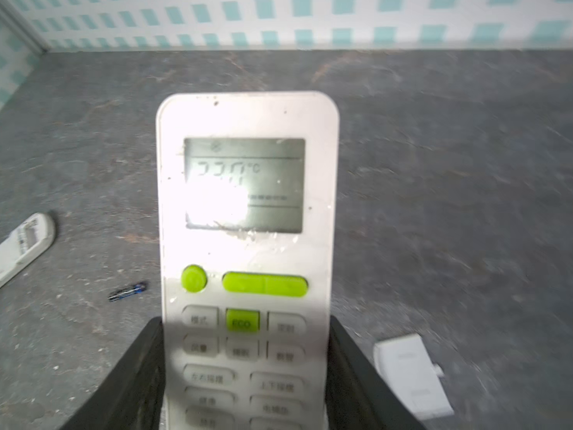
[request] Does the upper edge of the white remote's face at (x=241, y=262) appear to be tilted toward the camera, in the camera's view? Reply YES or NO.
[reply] YES
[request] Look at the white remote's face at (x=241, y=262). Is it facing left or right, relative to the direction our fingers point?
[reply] left
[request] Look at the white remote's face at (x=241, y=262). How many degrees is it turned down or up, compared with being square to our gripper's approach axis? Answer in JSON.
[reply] {"direction": "up", "degrees": 22}
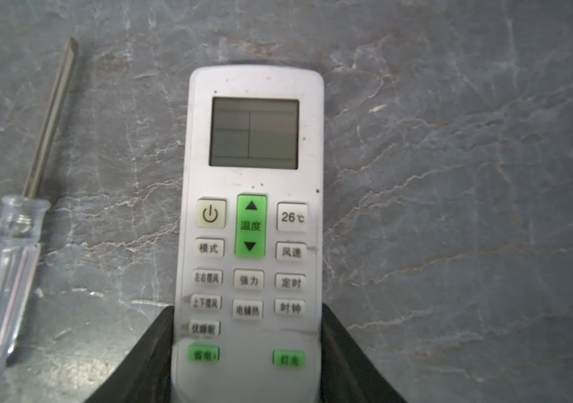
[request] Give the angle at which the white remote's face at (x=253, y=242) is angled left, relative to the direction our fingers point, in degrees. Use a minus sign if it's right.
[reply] 1
